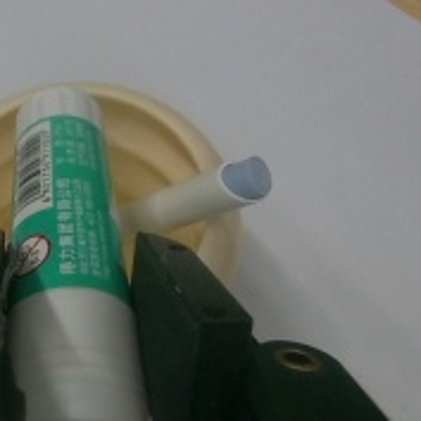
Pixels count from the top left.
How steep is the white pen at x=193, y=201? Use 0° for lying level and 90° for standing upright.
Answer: 47 deg
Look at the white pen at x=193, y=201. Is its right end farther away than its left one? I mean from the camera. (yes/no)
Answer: No
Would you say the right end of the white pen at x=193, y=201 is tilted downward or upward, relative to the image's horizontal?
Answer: Up
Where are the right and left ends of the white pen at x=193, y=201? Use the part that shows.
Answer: x=270, y=174 and x=121, y=225
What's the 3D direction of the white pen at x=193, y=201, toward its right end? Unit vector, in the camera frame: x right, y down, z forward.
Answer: x=0.83, y=-0.27, z=-0.49
